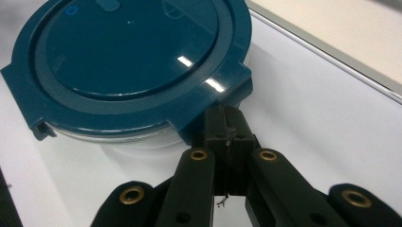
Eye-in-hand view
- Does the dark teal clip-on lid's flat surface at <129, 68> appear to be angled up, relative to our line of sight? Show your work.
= Normal (right, down, forward): x=-0.04, y=-0.38, z=-0.92
Result: yep
